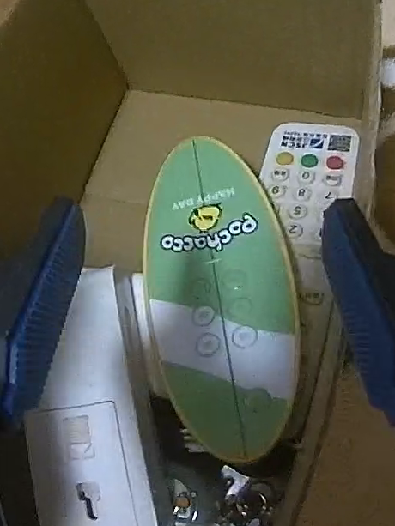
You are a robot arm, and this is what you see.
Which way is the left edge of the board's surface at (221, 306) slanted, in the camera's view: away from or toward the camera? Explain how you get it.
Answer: Normal (right, down, forward): (-0.25, -0.52, -0.82)
Result: away from the camera
